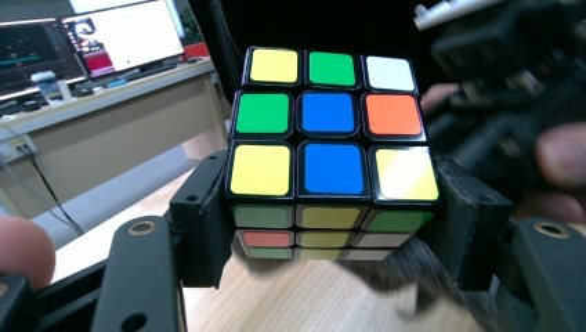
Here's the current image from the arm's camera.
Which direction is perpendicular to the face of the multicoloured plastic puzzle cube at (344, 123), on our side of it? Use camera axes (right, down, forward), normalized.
[0.04, -0.42, -0.90]
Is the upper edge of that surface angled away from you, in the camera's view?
yes
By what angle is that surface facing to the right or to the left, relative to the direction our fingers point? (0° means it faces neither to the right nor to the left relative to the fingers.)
3° right
